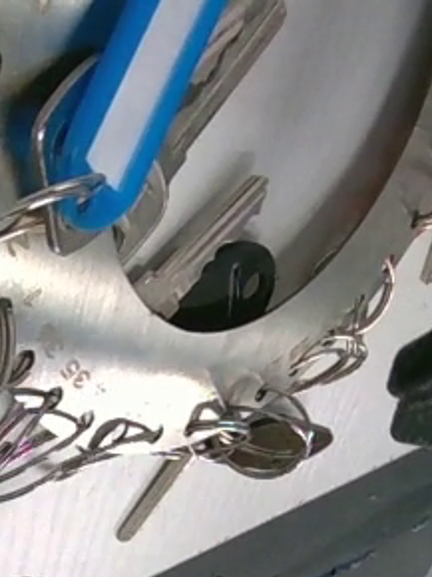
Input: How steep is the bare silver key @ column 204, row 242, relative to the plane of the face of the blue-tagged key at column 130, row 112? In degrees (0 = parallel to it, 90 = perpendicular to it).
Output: 4°.
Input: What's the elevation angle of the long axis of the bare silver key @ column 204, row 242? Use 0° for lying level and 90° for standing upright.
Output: 3°.
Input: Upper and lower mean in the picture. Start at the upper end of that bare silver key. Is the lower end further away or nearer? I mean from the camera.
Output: Nearer.
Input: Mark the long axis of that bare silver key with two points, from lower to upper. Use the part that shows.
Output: column 146, row 303 and column 265, row 177
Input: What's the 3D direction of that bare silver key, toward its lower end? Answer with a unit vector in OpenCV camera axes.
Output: (-0.63, 0.67, -0.39)
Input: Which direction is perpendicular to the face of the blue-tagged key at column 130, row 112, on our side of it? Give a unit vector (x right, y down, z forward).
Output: (0.62, 0.27, -0.73)
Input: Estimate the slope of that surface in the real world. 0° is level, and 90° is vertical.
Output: 16°.
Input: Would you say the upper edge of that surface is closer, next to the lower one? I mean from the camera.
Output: Yep.
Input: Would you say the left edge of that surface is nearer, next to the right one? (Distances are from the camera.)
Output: Yep.
